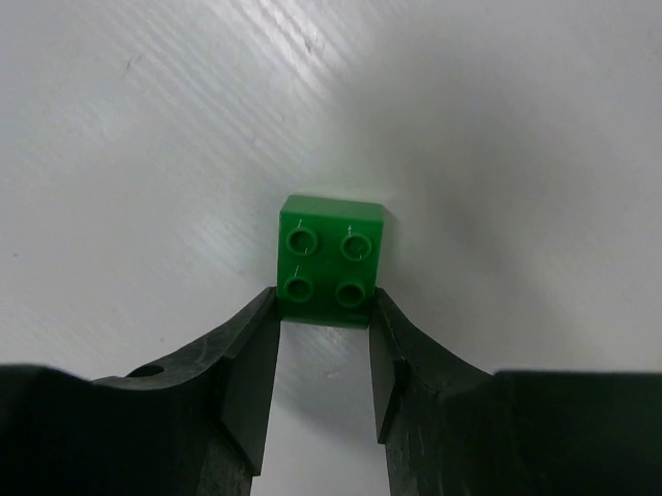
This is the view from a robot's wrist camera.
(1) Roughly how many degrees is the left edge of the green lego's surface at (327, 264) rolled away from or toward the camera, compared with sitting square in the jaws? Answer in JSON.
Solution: {"direction": "away", "degrees": 2}
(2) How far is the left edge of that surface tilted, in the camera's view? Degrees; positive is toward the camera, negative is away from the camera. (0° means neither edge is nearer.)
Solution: -5
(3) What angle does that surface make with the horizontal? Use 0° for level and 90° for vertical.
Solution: 2°
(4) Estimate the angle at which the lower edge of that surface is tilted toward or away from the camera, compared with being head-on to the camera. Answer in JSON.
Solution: {"direction": "away", "degrees": 25}
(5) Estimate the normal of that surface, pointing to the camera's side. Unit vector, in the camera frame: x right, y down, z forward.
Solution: x=-0.07, y=0.39, z=-0.92
